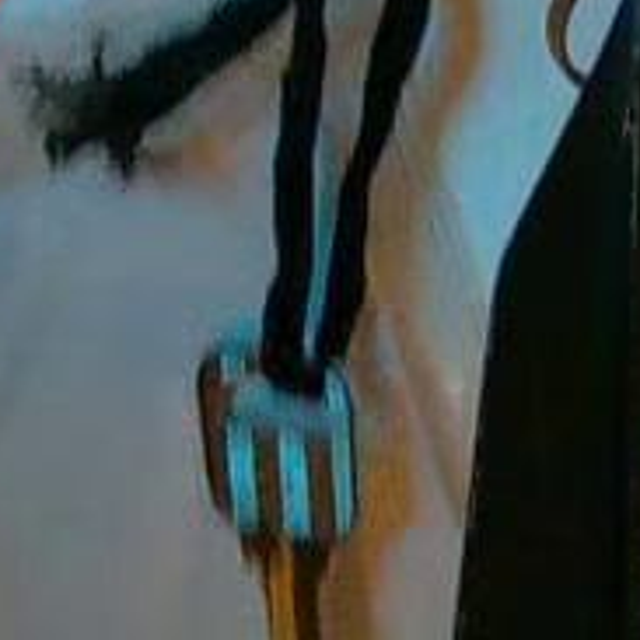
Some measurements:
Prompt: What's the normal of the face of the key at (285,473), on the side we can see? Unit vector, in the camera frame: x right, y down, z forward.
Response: (-0.50, 0.34, -0.80)

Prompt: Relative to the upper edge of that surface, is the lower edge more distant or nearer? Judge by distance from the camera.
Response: more distant

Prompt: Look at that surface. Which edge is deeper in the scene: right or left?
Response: the left edge

